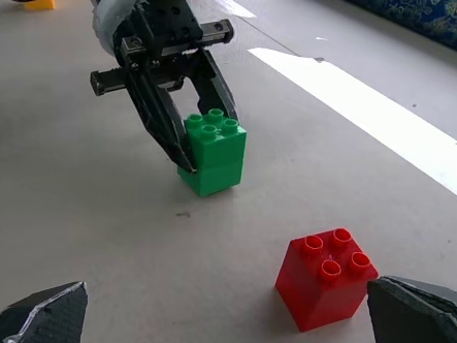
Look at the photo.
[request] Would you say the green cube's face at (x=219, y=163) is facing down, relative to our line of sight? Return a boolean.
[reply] True
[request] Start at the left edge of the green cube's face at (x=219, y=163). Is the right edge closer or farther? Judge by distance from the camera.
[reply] Farther.
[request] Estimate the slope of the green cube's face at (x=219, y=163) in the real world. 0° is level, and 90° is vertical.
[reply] 84 degrees.
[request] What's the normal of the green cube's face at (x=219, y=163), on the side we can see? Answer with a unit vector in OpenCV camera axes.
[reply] (0.49, 0.50, -0.71)
